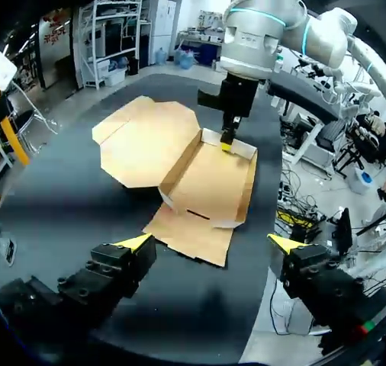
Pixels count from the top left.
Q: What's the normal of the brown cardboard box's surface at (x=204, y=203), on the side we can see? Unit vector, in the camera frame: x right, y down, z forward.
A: x=0.10, y=-0.58, z=-0.81
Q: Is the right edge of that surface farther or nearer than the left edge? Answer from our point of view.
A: Farther
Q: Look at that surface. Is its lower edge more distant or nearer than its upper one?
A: Nearer
